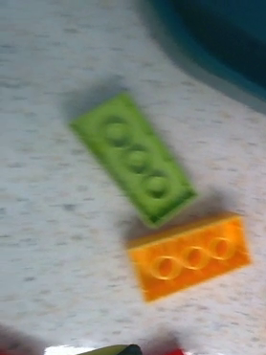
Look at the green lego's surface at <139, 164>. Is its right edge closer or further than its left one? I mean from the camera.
Further
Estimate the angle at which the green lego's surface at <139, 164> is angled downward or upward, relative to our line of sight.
0 degrees
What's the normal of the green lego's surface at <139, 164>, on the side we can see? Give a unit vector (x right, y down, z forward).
[0.14, 0.03, -0.99]
